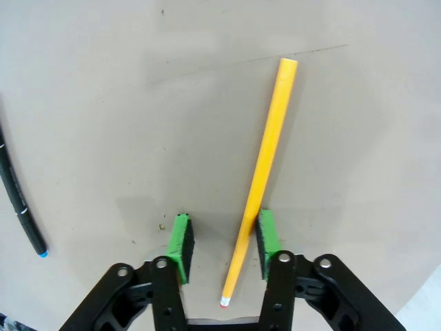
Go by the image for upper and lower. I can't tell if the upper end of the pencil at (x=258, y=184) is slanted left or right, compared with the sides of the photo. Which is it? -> right
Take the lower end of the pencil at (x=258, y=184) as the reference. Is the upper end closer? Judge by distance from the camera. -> yes
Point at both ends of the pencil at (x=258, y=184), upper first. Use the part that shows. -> (x=288, y=59) and (x=222, y=307)
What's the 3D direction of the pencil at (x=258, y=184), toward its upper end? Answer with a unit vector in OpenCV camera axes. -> (0.15, -0.88, -0.44)
